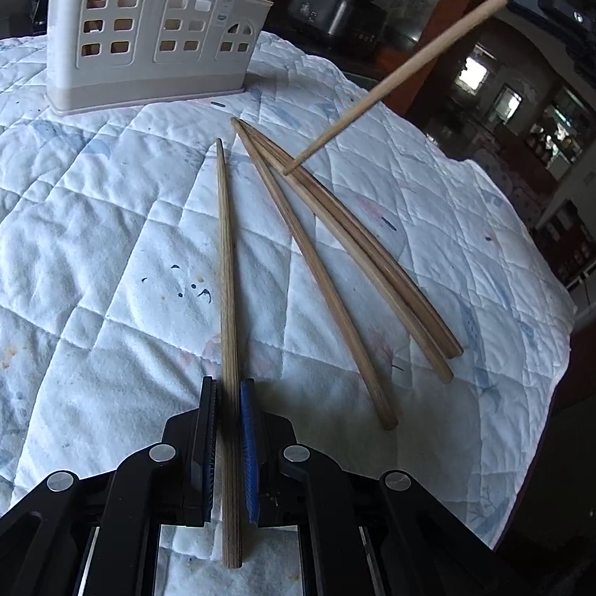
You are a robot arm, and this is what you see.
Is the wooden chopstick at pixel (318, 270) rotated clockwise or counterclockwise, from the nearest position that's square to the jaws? CCW
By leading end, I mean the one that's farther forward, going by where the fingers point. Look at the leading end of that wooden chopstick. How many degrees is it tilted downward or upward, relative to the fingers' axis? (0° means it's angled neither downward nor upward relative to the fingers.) 48 deg up
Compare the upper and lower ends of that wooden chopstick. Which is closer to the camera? lower
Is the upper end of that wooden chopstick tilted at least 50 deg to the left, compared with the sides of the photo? no
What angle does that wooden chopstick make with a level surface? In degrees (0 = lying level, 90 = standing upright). 1 deg
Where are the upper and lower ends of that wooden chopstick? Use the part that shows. (230, 119) and (390, 429)
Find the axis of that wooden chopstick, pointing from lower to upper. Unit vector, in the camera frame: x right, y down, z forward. [-0.39, -0.85, 0.37]
